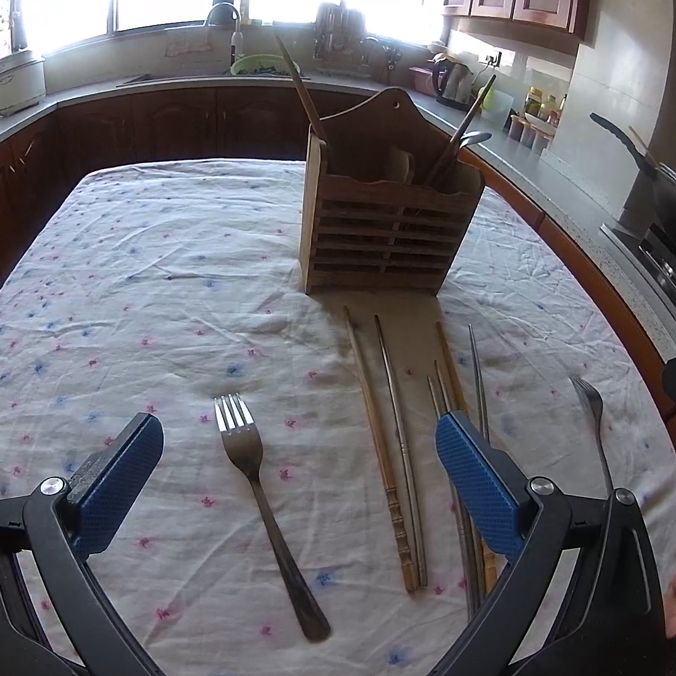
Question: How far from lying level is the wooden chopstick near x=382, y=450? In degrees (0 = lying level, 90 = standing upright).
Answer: 1 deg

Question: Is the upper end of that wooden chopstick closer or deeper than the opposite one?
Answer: deeper

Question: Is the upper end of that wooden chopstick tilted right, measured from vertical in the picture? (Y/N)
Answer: N

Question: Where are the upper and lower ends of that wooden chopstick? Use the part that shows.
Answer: x=344, y=306 and x=411, y=592

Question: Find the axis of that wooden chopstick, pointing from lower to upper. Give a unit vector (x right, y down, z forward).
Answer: (-0.19, -0.77, 0.60)

